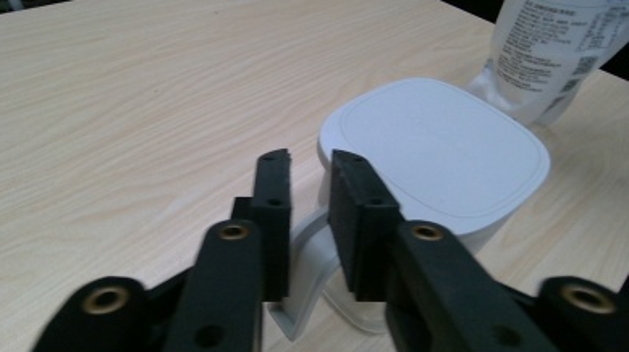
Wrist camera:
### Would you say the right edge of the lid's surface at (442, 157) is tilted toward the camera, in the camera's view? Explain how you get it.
Normal (right, down, forward): x=0.13, y=-0.64, z=-0.75
Result: no

